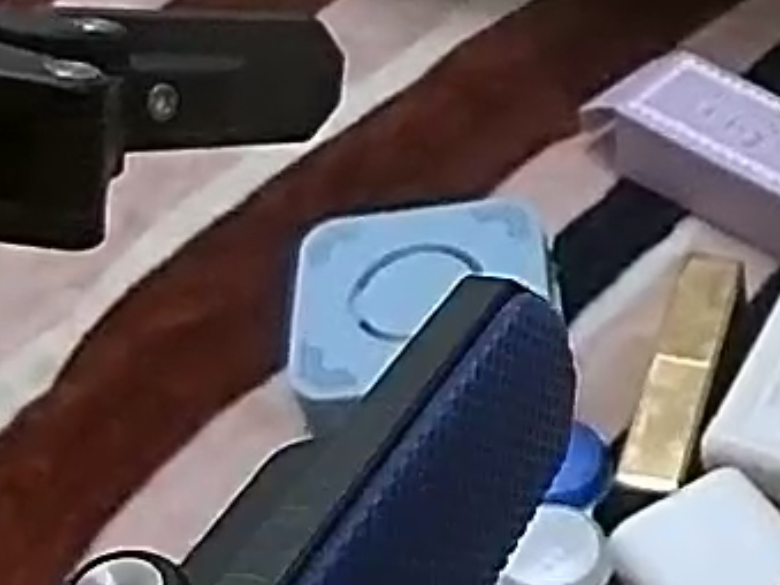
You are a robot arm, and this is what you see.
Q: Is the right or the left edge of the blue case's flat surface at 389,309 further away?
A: The left edge
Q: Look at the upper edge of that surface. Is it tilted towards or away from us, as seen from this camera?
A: Away from us
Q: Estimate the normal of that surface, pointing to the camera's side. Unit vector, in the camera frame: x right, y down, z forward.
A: [-0.23, -0.74, -0.63]
